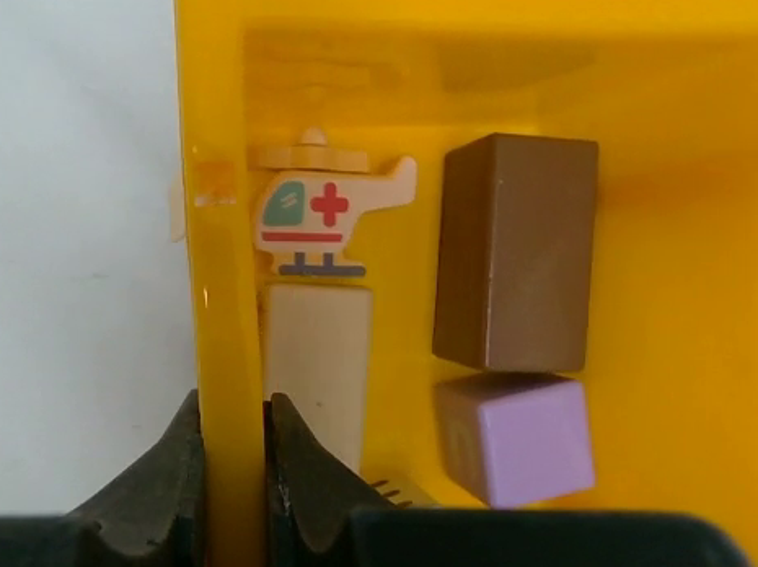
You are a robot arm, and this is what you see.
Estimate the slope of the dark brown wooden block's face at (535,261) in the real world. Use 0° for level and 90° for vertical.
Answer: 22°
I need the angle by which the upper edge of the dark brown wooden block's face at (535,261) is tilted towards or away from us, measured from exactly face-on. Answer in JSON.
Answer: {"direction": "towards", "degrees": 3}
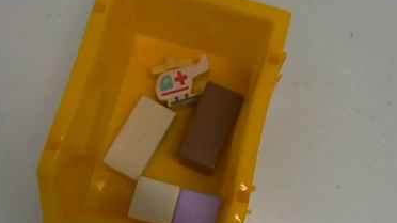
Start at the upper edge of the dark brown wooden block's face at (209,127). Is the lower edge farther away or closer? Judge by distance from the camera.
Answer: closer
